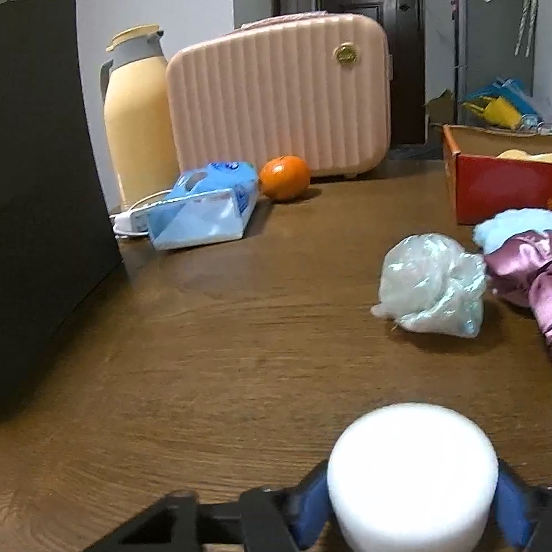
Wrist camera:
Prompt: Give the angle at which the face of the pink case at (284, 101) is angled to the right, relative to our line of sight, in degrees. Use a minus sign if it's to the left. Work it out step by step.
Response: Normal (right, down, forward): [-0.23, 0.47, -0.85]
Result: -14

